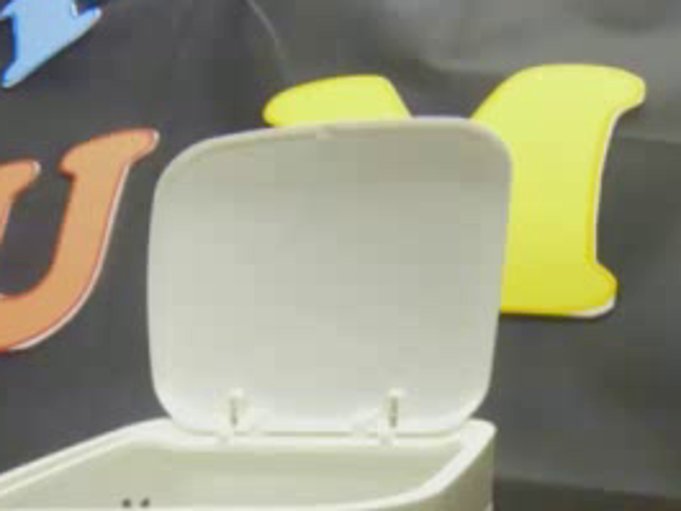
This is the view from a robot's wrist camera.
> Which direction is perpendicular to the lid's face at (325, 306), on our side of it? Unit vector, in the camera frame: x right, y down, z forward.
(-0.31, -0.06, -0.95)
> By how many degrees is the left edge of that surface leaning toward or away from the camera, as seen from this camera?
19° away from the camera
